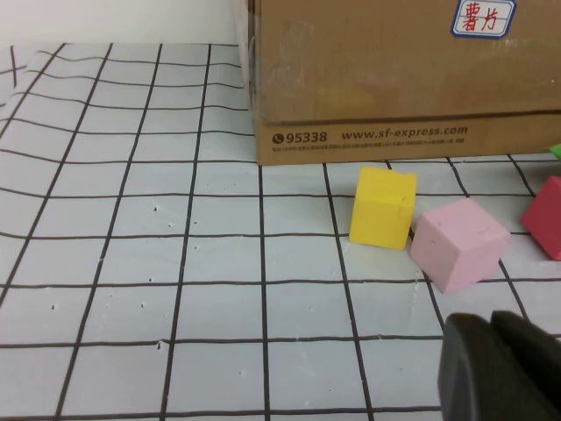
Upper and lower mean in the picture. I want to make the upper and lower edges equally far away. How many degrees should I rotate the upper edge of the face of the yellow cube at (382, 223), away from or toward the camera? turn it 39° away from the camera
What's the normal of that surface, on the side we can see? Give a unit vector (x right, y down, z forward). (-0.24, 0.60, -0.76)
